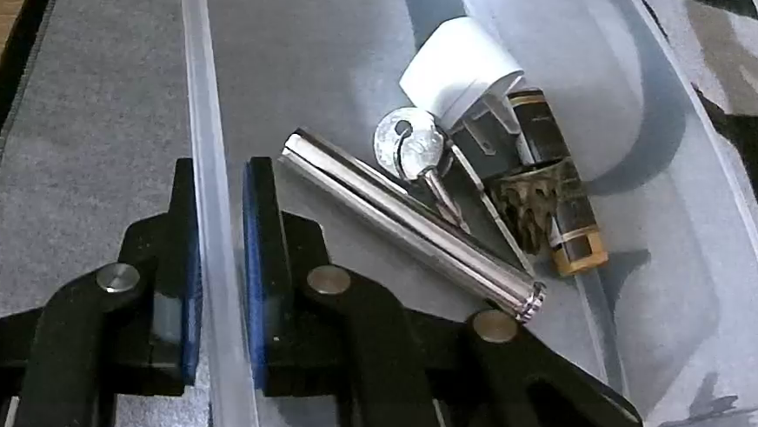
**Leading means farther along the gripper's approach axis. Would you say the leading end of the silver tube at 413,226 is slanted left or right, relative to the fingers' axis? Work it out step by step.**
Ends: left 289,137; right 537,311
Axis, right to left (right, down, forward): x=-0.81, y=-0.59, z=-0.03
Fingers: x=-0.26, y=-0.55, z=0.79
Result: Left.

